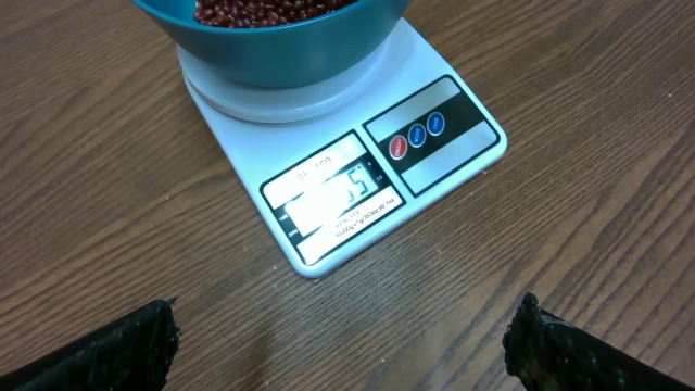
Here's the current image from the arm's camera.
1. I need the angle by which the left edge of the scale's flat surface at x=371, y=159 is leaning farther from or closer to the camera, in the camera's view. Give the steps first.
Normal (right, down, forward): x=0.00, y=-0.28, z=-0.96
Result: closer to the camera by 4°
